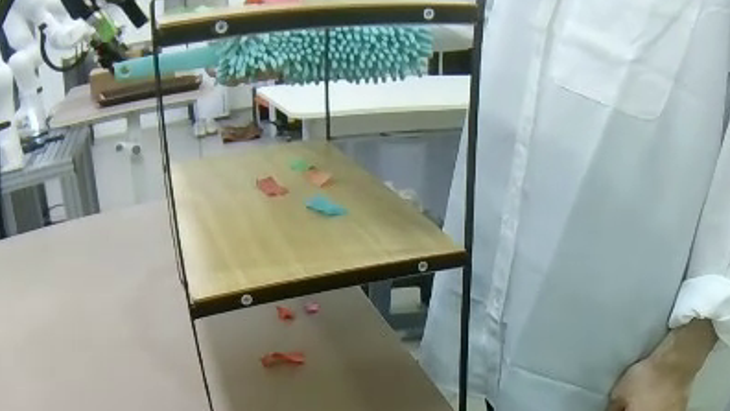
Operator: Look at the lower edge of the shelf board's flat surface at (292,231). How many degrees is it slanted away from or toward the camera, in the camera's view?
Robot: 69° toward.
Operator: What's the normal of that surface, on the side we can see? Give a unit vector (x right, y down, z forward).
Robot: [-0.03, -0.94, -0.33]
